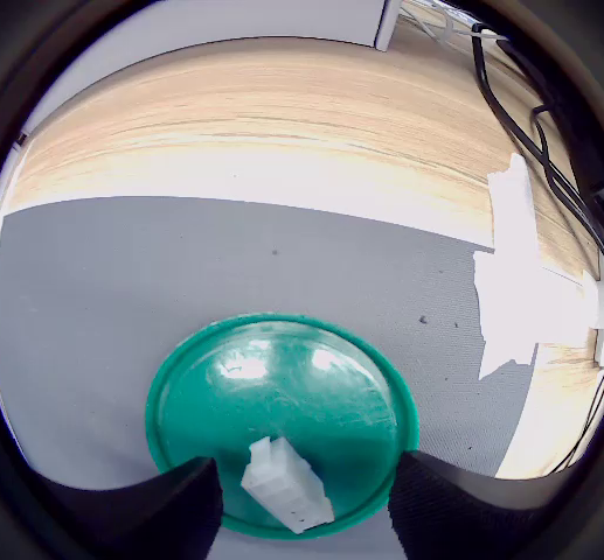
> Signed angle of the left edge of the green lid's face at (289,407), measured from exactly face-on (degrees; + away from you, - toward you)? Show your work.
Normal (right, down, forward): (-0.02, -0.09, -1.00)
Result: 3
